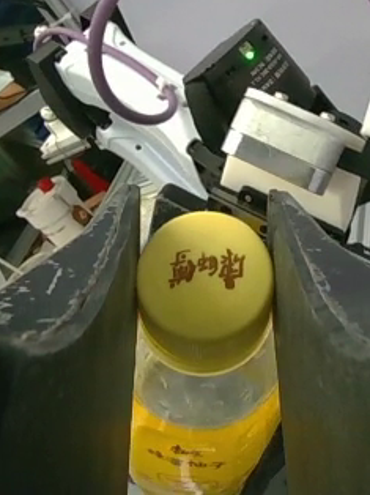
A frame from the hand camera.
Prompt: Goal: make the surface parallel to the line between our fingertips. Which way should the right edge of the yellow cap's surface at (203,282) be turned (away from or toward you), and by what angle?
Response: Turn it 1 deg toward me

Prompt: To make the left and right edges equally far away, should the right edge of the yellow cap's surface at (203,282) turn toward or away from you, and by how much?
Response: 0 deg

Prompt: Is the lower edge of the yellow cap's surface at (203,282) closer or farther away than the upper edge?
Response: Closer

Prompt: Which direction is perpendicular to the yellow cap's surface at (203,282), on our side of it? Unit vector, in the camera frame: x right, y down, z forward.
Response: (-0.03, -0.30, -0.95)

